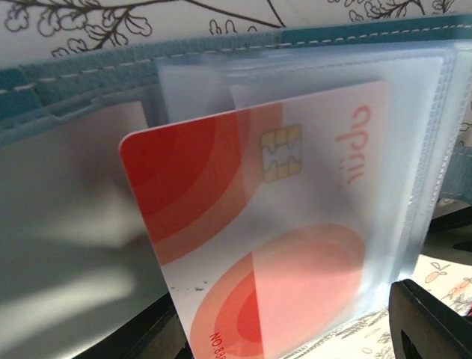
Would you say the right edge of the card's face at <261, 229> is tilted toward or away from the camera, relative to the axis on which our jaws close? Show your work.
Normal (right, down, forward): [0.34, 0.46, -0.82]
Line between the fingertips: [0.98, -0.01, -0.20]
Result: away from the camera
